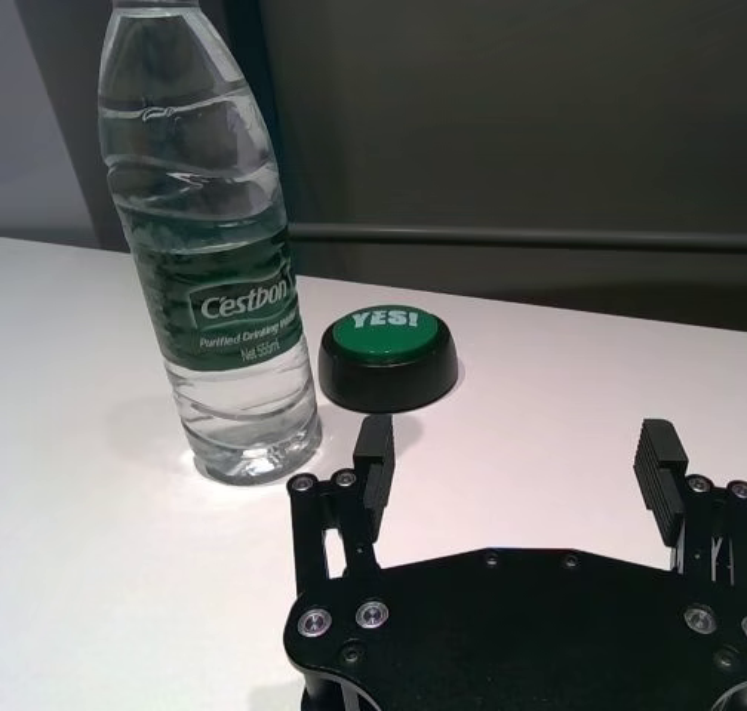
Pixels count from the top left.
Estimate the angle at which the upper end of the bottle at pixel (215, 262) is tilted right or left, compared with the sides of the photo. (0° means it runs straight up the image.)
13 deg left.
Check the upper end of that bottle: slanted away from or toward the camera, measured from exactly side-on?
Toward.
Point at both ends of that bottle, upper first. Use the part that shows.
(156, 0) and (265, 482)
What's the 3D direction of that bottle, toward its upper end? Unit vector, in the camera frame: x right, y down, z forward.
(-0.08, -0.87, -0.49)
